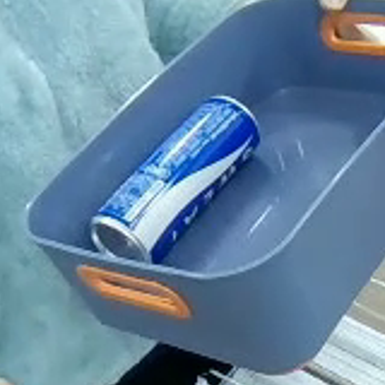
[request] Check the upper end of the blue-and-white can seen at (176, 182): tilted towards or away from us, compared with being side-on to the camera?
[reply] away
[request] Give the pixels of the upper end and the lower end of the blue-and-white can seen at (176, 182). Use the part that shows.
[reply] (245, 108) and (111, 259)
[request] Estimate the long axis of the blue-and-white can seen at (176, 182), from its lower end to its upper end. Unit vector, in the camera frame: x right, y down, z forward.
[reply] x=0.58, y=-0.68, z=0.45
